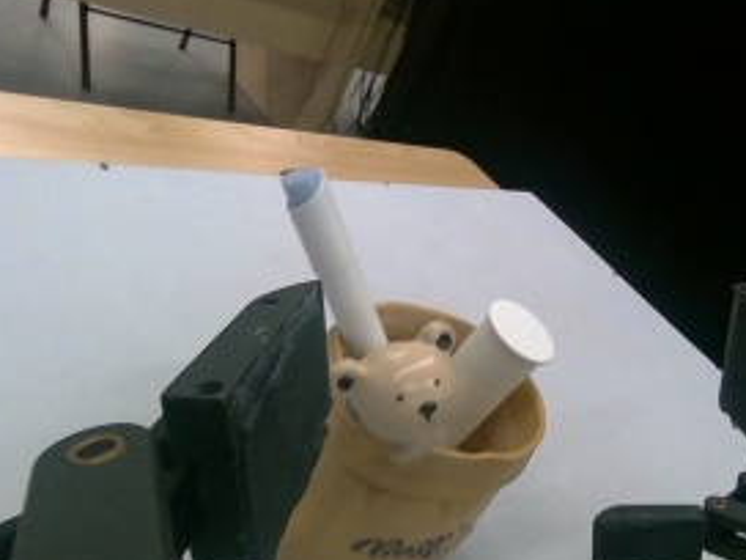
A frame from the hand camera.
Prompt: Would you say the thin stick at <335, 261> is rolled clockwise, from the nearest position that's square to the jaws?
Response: No

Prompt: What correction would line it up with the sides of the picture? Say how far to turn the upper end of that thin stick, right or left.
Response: Turn it 21 deg right

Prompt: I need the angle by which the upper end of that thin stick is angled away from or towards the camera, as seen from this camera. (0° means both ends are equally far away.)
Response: 22 deg towards the camera

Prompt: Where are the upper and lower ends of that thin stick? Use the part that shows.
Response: <299, 167> and <369, 351>

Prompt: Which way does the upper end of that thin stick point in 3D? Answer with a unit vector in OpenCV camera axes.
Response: [-0.30, -0.86, -0.42]

